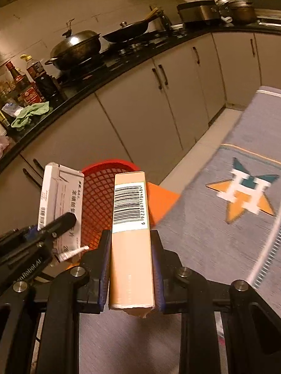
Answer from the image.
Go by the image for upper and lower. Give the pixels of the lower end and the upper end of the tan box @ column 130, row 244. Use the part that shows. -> column 129, row 315 and column 131, row 171
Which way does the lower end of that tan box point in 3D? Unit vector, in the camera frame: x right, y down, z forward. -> (0.03, 0.75, -0.66)
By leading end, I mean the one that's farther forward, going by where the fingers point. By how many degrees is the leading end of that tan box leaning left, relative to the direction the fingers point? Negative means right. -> -1
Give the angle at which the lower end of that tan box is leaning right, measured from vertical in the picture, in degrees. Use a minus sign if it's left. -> -1
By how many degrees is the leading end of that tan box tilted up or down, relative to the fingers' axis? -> 34° up
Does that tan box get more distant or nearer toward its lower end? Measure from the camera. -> nearer
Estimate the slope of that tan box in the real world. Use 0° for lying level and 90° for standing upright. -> 1°
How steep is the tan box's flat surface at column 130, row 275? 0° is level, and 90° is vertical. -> 16°
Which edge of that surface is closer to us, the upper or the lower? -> the lower edge
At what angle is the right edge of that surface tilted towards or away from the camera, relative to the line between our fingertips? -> 6° towards the camera
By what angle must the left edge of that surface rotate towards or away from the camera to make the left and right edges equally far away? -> turn it 5° towards the camera
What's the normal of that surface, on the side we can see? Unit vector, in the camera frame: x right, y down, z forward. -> (-0.05, -0.61, -0.79)
